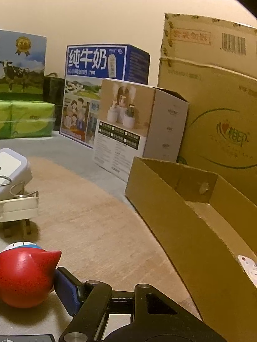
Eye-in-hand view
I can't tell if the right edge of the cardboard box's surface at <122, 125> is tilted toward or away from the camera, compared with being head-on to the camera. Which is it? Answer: Toward the camera
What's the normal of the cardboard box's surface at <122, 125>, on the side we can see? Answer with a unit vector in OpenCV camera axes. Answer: x=-0.64, y=0.05, z=-0.77
